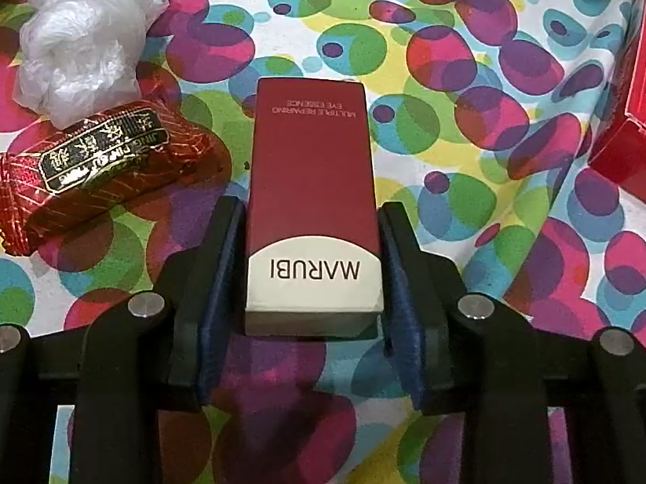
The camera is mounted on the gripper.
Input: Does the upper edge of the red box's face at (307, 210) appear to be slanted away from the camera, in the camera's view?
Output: Yes.
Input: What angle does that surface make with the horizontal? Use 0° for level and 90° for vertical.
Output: 3°.
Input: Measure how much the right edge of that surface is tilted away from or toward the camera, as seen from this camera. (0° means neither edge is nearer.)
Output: 3° away from the camera.
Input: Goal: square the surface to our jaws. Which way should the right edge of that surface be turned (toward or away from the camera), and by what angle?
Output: Turn it 3° toward the camera.
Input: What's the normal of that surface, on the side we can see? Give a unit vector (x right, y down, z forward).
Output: (0.07, -0.34, -0.94)
